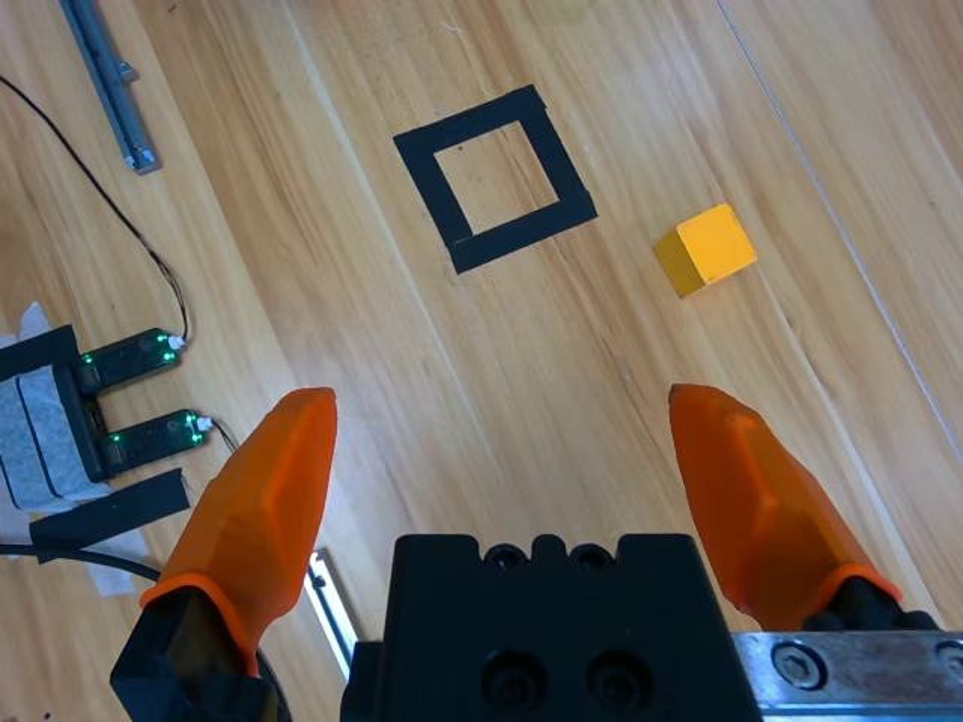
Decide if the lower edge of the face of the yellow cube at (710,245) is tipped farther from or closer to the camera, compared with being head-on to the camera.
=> closer to the camera
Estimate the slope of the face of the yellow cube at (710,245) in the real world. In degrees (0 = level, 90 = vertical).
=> 1 deg
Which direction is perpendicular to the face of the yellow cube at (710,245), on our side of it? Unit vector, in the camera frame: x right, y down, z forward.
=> [0.07, -0.13, -0.99]
